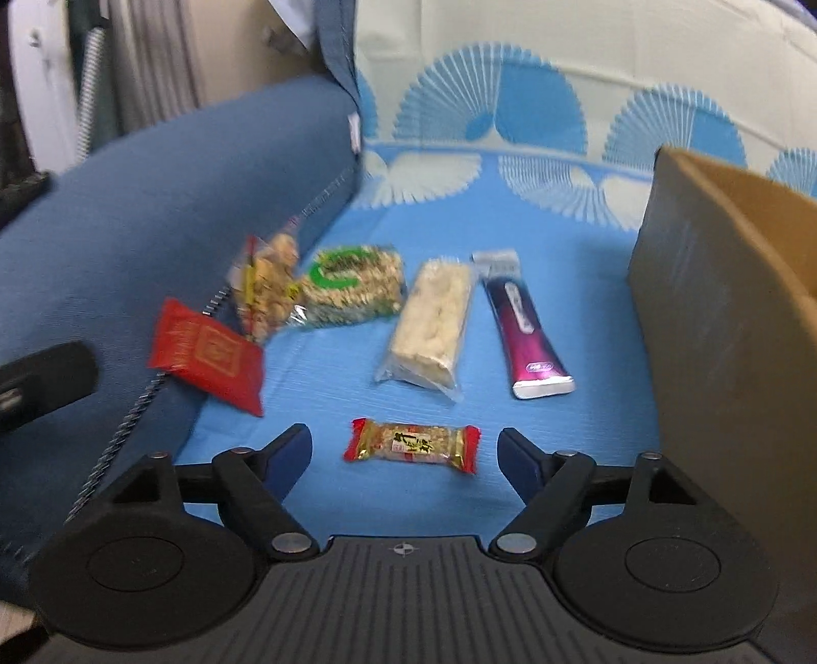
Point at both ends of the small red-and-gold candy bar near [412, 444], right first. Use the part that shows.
[478, 452] and [346, 434]
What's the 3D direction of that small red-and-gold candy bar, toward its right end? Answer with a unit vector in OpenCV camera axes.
[0.98, 0.10, -0.15]
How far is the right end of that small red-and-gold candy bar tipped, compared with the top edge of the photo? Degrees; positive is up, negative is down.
-8
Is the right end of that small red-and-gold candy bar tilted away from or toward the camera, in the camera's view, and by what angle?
toward by 6 deg
